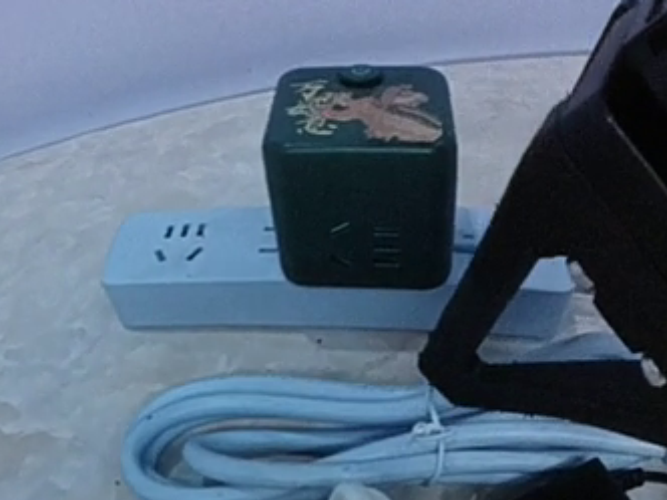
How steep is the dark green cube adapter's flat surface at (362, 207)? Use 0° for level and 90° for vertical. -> 89 deg
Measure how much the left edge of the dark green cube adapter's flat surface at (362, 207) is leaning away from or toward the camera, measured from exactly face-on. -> away from the camera by 2 deg
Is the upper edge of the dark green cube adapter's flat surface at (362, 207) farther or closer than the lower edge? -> closer
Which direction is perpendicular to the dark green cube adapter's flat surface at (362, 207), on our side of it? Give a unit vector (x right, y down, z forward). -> [-0.05, 0.66, -0.75]
